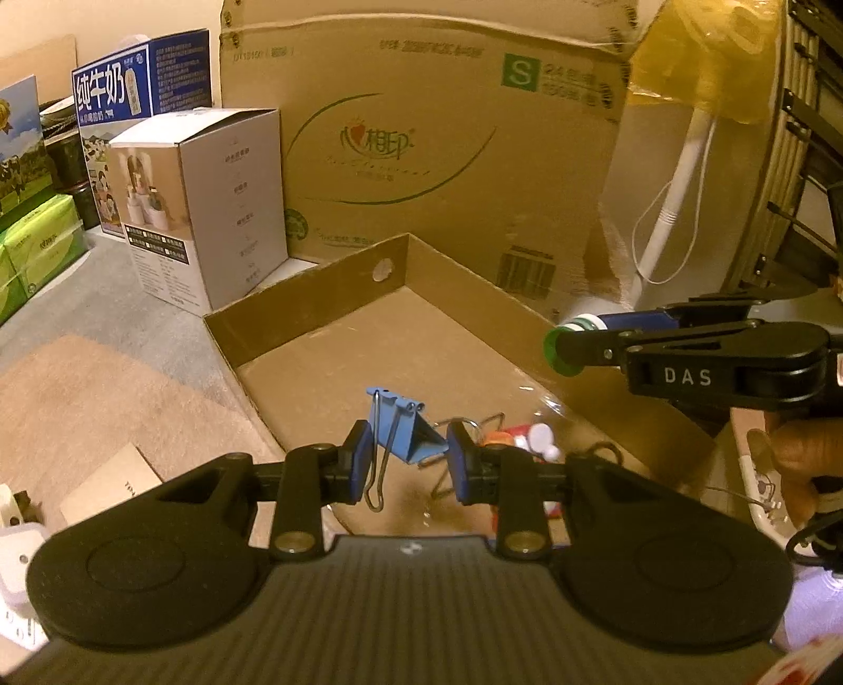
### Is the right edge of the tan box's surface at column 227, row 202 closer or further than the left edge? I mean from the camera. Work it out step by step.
Normal (right, down, forward): [0.93, 0.31, -0.19]
Result: Further.

